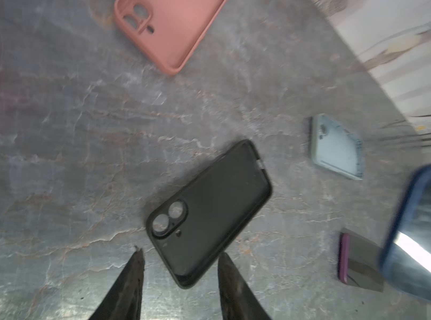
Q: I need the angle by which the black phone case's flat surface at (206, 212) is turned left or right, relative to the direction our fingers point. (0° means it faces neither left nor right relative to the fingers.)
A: Right by 28 degrees
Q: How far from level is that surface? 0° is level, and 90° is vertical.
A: 0 degrees
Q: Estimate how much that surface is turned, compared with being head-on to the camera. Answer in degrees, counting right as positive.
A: 33
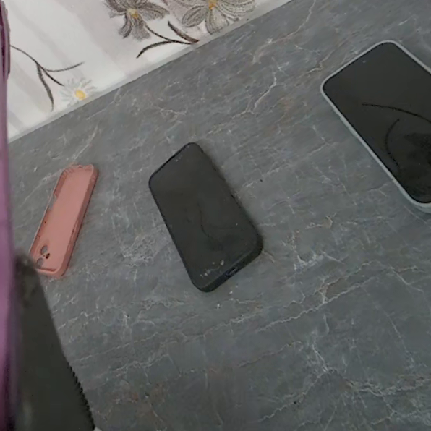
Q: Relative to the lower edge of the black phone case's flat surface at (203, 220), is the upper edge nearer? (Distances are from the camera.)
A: No
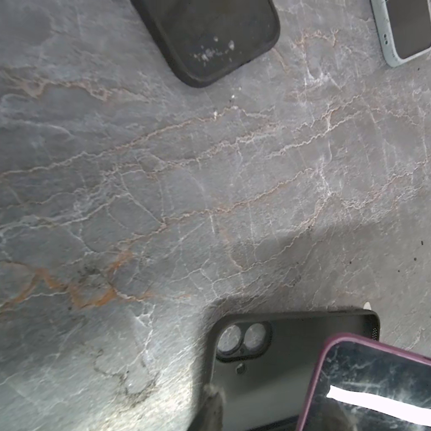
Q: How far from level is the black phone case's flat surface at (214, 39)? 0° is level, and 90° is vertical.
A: 2 degrees
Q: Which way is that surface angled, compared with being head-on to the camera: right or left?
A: Right
